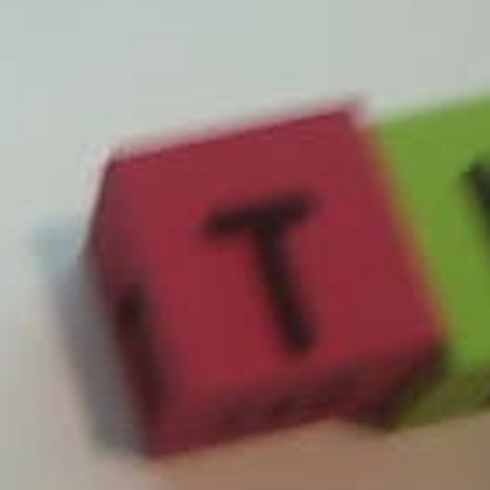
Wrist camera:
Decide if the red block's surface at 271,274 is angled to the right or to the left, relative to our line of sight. To the right
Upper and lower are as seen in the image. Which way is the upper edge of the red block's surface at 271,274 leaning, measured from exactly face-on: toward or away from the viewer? Away from the viewer
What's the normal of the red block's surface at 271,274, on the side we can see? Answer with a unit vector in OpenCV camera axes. x=0.15, y=-0.39, z=-0.91
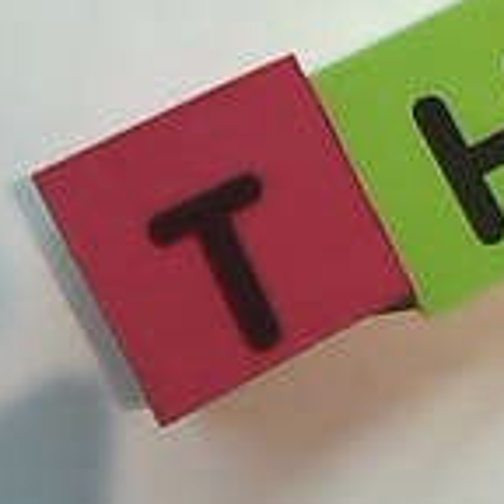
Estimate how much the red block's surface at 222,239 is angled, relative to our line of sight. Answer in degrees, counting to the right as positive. -4
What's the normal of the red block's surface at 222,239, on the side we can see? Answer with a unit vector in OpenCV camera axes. x=-0.05, y=-0.01, z=-1.00
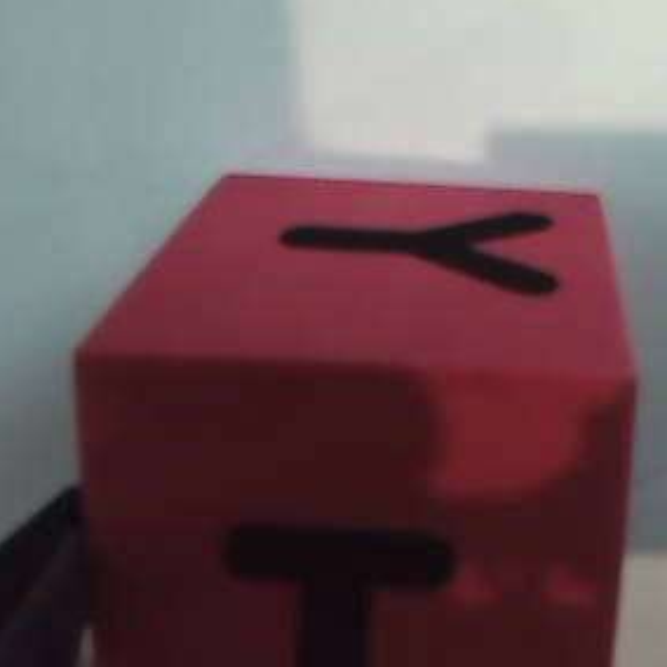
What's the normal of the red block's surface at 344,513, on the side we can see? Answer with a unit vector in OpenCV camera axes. x=-0.15, y=0.40, z=-0.90
